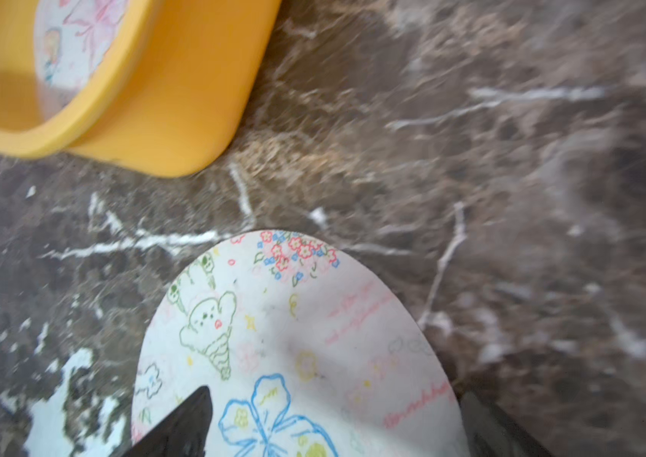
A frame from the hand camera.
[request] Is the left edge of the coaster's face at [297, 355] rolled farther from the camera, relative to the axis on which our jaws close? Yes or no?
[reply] Yes.
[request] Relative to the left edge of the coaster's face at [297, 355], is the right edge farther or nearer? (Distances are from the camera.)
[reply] Nearer.
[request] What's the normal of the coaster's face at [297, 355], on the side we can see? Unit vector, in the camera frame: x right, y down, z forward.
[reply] (-0.35, -0.16, -0.92)
